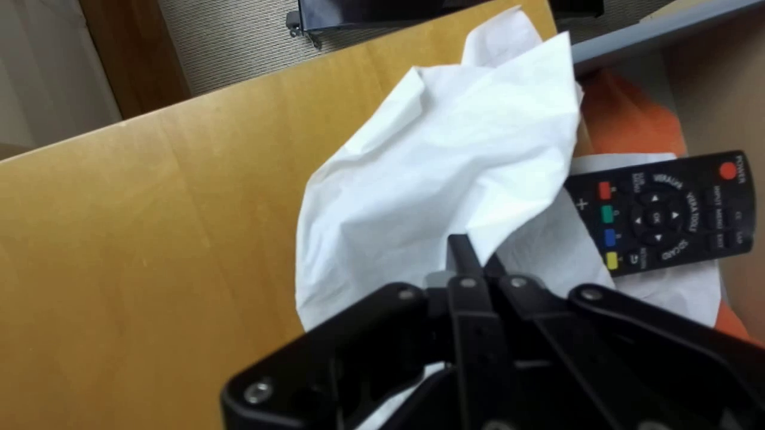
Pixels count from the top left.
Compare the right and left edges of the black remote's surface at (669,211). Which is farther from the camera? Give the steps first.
Normal (right, down, forward): [0.11, 0.01, -0.99]
Result: right
